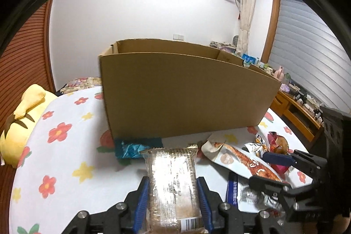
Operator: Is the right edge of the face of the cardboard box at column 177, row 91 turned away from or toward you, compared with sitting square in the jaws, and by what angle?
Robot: away by 18°
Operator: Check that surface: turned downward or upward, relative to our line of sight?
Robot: down
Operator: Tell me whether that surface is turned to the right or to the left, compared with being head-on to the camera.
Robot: right
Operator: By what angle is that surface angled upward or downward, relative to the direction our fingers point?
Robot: down by 37°
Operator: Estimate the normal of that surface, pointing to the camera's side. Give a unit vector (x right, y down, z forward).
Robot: (0.32, 0.62, -0.71)
